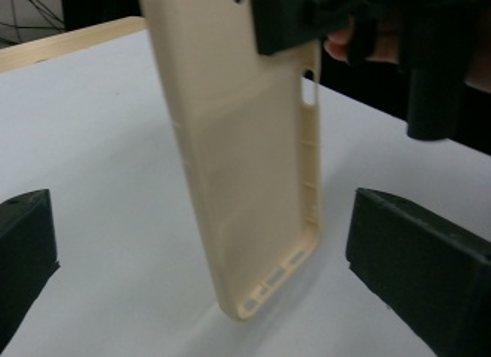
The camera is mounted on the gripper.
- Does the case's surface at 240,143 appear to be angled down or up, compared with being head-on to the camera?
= down
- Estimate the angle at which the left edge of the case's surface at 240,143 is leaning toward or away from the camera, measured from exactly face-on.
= toward by 47 degrees
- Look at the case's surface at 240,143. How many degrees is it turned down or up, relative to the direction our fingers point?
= down by 3 degrees
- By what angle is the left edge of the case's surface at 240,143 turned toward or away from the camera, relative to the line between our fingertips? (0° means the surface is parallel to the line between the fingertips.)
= toward by 35 degrees
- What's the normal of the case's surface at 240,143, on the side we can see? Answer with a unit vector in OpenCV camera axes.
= (0.72, 0.29, -0.63)
